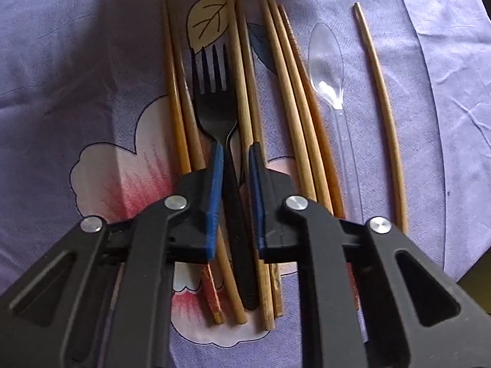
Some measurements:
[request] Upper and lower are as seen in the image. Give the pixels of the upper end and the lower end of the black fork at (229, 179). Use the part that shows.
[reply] (209, 46) and (252, 310)
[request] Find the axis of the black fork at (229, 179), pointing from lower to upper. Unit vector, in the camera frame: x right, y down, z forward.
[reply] [-0.16, -0.98, -0.11]
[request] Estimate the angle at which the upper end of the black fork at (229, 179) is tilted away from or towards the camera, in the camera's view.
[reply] 6° towards the camera
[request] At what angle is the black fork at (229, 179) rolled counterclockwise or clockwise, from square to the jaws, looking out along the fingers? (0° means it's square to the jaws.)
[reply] 11° counterclockwise
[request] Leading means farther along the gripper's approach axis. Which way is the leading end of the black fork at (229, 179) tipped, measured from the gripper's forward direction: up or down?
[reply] up
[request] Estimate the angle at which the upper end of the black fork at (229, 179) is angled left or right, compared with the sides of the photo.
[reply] 9° left
